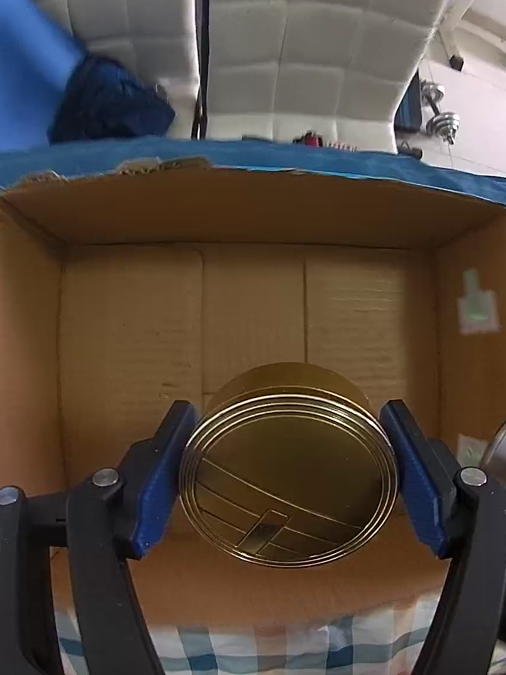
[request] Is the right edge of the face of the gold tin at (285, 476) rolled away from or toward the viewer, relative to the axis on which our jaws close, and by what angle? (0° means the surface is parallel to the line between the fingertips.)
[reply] Toward by 2°.
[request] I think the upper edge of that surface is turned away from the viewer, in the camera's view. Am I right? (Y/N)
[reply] N
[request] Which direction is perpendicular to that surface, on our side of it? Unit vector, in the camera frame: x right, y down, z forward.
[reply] [-0.11, 0.13, -0.99]
